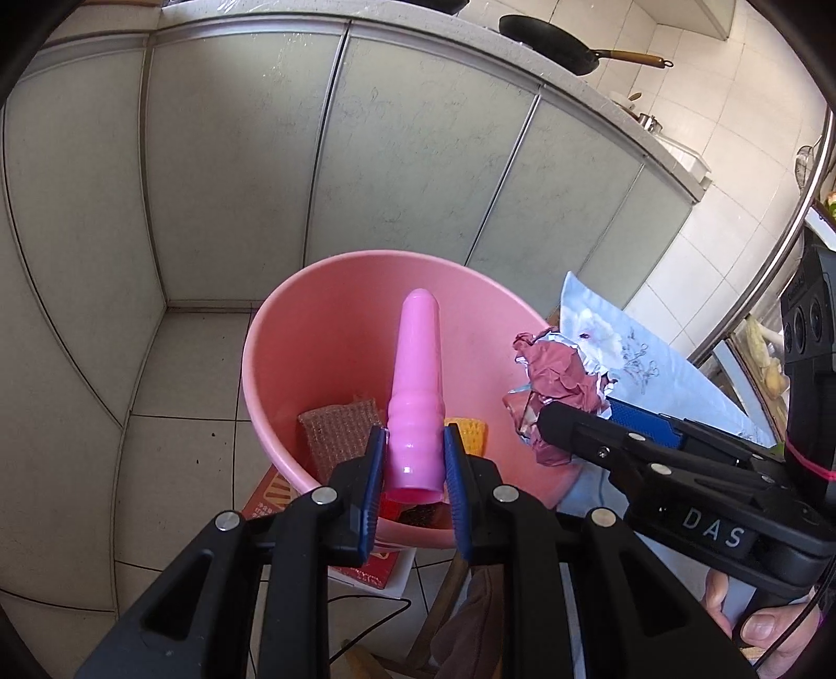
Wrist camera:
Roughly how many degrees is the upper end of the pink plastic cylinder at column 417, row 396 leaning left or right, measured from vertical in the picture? 2° right.
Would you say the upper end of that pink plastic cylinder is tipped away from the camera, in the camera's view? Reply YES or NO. YES
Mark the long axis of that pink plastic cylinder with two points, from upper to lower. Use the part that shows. column 421, row 289 and column 413, row 503
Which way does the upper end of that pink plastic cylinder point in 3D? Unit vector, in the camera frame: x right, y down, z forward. x=0.03, y=-0.70, z=0.72
